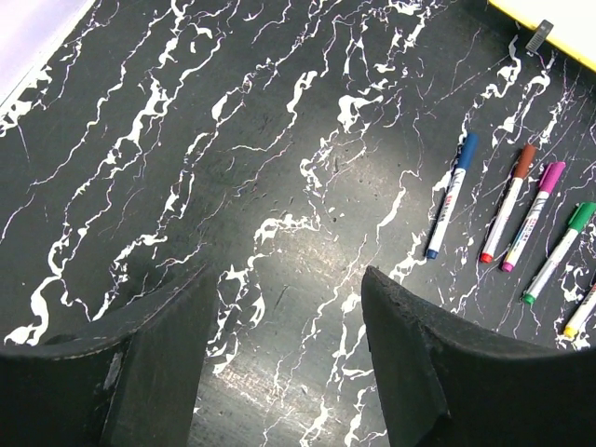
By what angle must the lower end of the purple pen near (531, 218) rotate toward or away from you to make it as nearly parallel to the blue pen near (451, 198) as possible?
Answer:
Turn it away from me by 6 degrees
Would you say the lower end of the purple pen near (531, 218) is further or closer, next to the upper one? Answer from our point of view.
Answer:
Closer
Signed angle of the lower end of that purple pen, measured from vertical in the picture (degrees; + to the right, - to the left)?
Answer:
-25
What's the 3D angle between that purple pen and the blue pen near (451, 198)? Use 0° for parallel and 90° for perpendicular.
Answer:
9 degrees
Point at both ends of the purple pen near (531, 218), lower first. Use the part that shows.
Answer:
(506, 271) and (558, 161)
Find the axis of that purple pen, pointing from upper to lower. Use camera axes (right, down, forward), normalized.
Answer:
x=-0.52, y=0.83, z=-0.21
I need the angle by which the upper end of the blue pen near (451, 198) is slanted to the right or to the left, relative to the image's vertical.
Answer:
To the right by 19 degrees
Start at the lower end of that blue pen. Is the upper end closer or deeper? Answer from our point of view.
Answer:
Deeper
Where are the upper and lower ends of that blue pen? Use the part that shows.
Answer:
(473, 133) and (429, 259)
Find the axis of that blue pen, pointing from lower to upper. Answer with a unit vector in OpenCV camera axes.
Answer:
x=0.39, y=-0.91, z=0.17
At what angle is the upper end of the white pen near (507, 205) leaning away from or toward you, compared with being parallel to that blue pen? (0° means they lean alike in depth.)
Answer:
Away from me by 2 degrees
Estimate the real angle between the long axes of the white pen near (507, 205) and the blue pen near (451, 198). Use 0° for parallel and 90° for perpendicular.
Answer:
5 degrees
